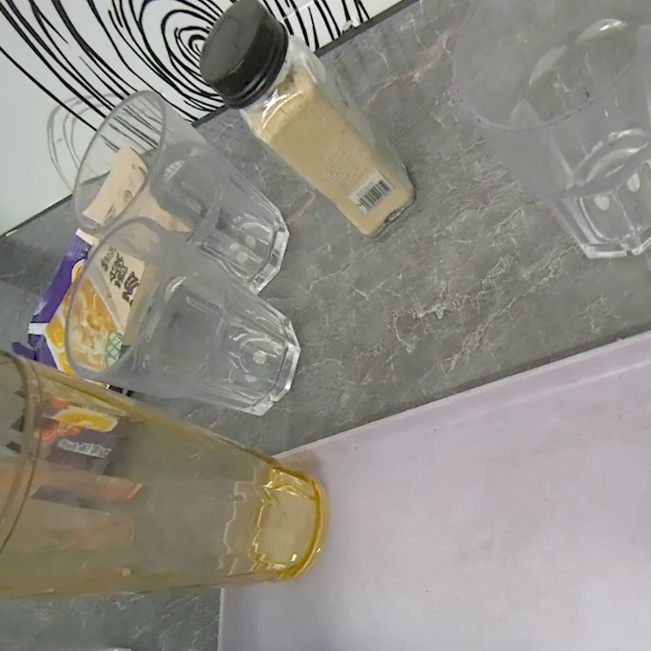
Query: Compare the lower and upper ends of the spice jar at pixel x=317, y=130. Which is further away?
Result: the lower end
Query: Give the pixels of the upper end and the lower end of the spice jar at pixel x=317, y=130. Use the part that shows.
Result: x=215, y=22 and x=399, y=216
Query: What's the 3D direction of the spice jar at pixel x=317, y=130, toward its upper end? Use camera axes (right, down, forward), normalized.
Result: (-0.70, -0.44, -0.57)
